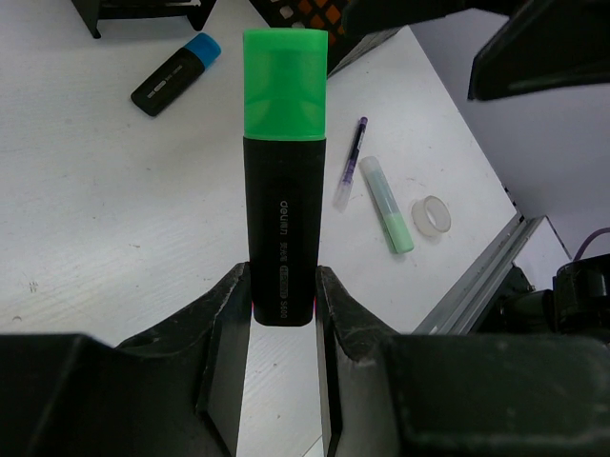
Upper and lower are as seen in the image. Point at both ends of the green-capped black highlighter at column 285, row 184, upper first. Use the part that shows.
column 284, row 28 and column 285, row 326
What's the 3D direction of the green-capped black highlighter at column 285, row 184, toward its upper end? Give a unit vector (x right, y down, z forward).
x=0.02, y=-0.92, z=-0.39
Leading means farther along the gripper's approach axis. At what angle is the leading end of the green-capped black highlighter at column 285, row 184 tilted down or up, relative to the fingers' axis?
63 degrees up.
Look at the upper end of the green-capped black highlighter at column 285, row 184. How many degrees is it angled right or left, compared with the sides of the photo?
0 degrees.
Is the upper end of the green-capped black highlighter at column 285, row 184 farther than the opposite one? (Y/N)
N
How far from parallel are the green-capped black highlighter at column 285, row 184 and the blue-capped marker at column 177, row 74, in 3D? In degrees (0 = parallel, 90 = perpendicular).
61 degrees.
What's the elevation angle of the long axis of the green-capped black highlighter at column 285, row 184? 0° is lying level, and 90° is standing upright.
37 degrees.
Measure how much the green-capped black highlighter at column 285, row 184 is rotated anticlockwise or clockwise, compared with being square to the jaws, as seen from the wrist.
1 degree clockwise.
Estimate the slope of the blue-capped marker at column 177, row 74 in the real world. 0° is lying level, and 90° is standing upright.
4 degrees.
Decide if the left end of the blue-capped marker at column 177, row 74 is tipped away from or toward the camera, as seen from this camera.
Toward.
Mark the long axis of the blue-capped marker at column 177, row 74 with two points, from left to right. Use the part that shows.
column 139, row 108 and column 214, row 39
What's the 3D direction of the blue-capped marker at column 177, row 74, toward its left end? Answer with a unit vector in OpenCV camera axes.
x=-0.40, y=0.75, z=-0.53
